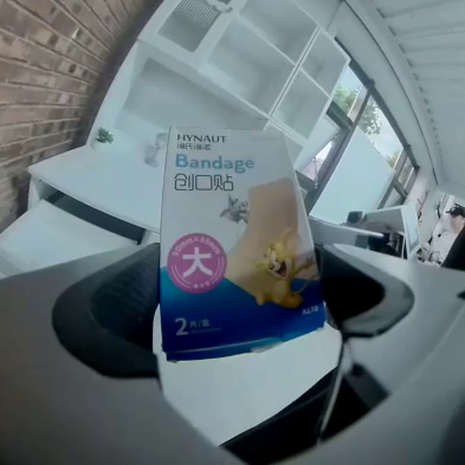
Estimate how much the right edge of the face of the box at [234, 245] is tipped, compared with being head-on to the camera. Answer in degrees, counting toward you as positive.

-4

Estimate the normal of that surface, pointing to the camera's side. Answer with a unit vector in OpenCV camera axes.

(0.06, -0.08, -0.99)

